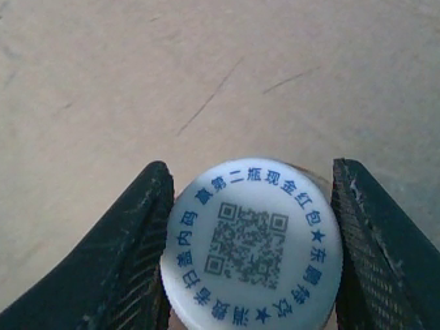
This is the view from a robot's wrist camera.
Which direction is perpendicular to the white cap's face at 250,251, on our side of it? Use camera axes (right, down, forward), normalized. (-0.11, -0.39, -0.91)
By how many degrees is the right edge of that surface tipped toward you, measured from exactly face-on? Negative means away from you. 4
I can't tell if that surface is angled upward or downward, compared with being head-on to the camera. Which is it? up
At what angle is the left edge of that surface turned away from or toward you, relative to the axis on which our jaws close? 2 degrees away
